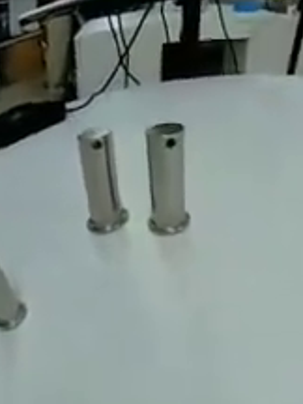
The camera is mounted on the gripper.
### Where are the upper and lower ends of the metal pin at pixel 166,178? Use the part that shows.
164,123 and 170,234

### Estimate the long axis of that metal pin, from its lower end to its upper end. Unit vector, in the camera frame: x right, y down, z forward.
x=-0.12, y=-0.86, z=-0.49

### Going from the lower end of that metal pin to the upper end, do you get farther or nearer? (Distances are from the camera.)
nearer

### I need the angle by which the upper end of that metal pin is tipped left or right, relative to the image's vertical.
left by 3 degrees

